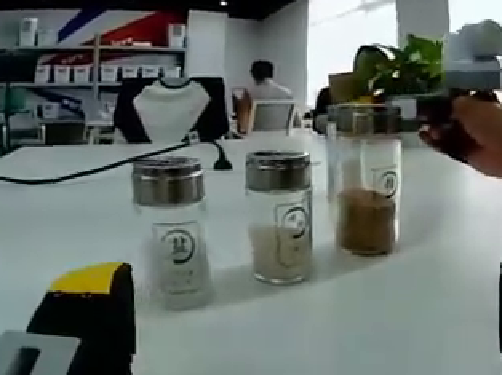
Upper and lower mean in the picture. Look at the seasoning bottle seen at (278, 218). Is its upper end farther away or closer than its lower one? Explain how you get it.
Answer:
Ends: upper (277, 150); lower (281, 284)
Axis, lower to upper (right, down, forward): [-0.03, -0.98, -0.18]
Result: closer
